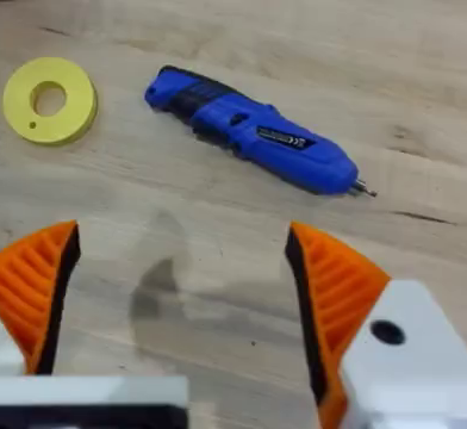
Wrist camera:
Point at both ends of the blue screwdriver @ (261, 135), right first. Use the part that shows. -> (374, 197) and (153, 77)
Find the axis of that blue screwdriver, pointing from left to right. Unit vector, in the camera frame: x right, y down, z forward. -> [0.86, 0.51, -0.06]
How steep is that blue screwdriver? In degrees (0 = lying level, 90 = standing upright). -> 4°
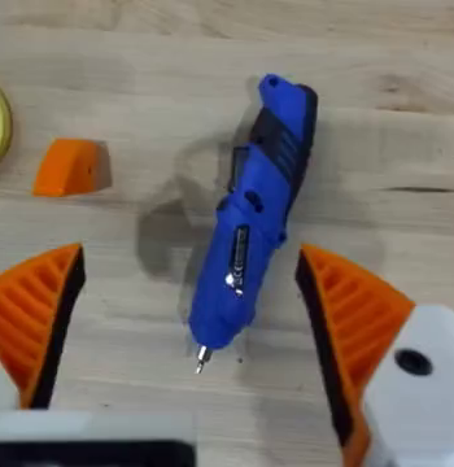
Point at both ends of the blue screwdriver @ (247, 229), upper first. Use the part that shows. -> (299, 82) and (197, 372)
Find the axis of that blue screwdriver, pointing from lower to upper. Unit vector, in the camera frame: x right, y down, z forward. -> [0.33, -0.94, -0.07]
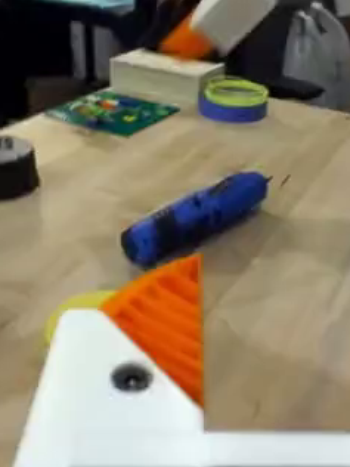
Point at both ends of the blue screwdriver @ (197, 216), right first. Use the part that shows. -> (269, 178) and (125, 254)
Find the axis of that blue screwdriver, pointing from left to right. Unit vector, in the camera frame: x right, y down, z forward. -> [0.73, -0.39, 0.57]
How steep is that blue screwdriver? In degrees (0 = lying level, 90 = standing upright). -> 4°
